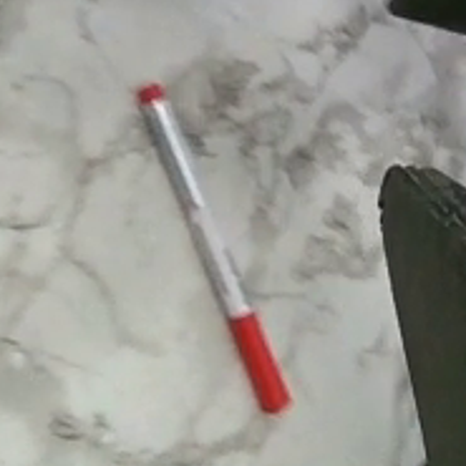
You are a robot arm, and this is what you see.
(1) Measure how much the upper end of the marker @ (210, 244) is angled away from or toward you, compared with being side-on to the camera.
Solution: 6 degrees toward me
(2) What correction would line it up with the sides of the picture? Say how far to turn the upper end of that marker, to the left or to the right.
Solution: Turn it 22 degrees to the right
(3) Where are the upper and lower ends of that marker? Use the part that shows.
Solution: (145, 85) and (279, 411)
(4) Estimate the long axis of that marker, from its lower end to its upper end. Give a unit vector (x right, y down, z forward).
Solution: x=-0.38, y=-0.92, z=-0.11
